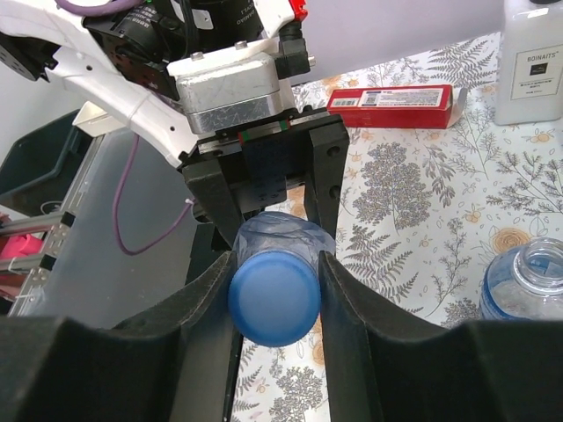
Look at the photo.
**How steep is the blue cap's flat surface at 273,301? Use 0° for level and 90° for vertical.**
36 deg

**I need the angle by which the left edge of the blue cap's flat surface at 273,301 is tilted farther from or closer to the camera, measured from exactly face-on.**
farther from the camera by 2 deg

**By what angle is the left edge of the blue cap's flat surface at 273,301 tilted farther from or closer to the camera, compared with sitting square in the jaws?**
farther from the camera by 1 deg

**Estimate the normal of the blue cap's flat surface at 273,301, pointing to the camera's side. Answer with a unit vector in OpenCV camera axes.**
(-0.02, -0.06, -1.00)

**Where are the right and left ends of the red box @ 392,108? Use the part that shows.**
464,105 and 327,111

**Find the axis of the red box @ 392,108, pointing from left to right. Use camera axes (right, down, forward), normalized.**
(0.84, 0.11, -0.53)

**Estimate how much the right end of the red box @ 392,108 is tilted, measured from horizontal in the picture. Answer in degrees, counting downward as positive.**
-3

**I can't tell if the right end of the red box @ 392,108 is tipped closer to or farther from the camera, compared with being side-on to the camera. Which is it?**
closer to the camera

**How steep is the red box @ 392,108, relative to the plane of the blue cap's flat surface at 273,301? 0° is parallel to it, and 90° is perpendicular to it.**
30 deg

